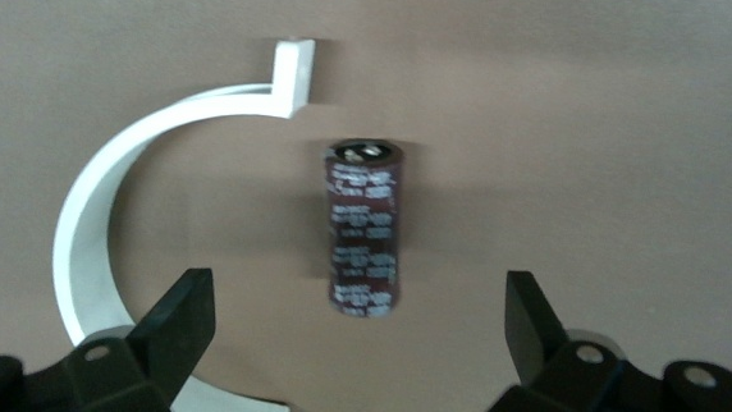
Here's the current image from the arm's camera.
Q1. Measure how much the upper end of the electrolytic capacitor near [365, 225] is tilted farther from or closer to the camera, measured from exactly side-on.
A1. 29° closer to the camera

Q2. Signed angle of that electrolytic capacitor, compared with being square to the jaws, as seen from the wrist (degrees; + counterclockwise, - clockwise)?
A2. -2

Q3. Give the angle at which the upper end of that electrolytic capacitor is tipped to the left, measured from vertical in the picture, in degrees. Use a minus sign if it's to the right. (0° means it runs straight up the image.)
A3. 0

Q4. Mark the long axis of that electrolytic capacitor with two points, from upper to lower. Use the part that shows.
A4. [364, 139] and [365, 316]

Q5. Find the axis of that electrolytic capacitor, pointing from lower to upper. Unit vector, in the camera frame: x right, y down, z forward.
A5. x=-0.01, y=-0.90, z=-0.44

